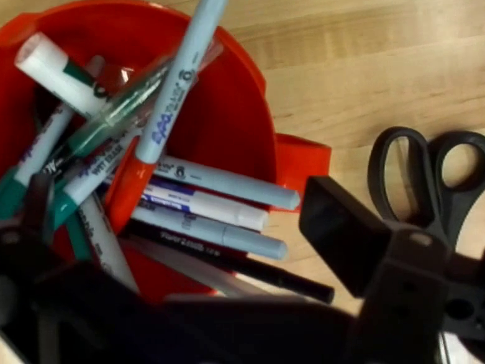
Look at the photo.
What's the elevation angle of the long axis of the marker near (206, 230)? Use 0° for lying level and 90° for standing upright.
36°
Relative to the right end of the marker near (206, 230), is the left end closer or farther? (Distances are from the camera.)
farther
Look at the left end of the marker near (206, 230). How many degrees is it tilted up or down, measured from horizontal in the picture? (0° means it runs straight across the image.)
16° up
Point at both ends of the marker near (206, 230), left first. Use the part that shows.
(134, 209) and (287, 252)
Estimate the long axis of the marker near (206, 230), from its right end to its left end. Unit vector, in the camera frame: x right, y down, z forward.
x=-0.94, y=-0.19, z=0.30
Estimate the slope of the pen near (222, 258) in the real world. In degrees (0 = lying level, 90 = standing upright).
40°
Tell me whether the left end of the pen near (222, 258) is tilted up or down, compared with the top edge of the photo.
up
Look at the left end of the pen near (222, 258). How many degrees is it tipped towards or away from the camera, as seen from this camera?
22° away
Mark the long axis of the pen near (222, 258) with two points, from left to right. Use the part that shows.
(127, 224) and (333, 297)
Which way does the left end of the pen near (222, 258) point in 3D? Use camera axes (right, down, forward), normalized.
x=-0.91, y=-0.21, z=0.36
